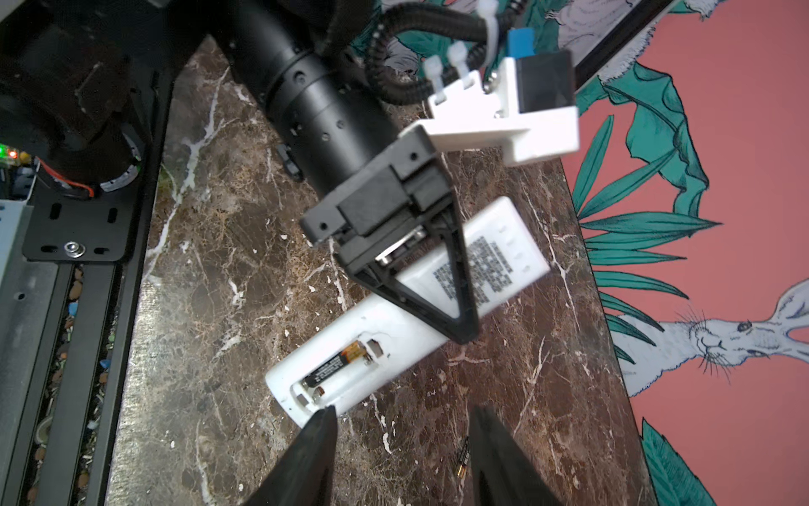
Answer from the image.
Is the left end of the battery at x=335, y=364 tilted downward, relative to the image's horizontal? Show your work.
Ends: left x=305, y=385; right x=363, y=345
Result: Yes.

